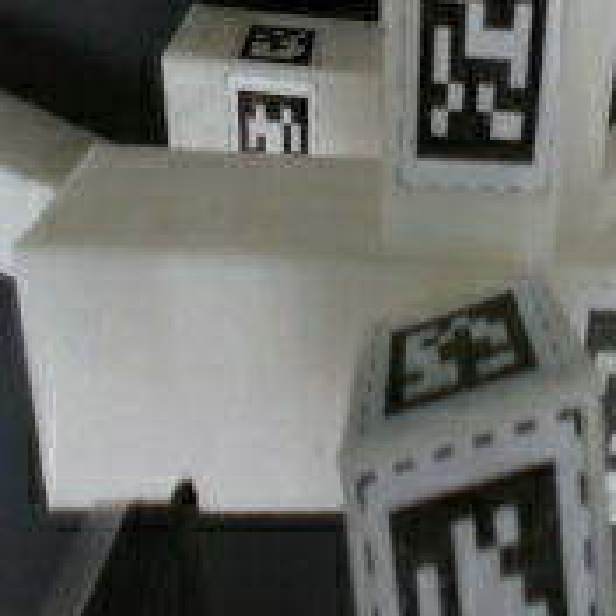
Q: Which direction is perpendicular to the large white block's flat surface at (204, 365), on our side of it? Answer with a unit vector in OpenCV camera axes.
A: (-0.09, 0.44, -0.89)
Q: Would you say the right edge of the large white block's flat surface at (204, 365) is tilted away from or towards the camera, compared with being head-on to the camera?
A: Towards the camera
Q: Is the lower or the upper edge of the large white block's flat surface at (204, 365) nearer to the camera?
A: The upper edge
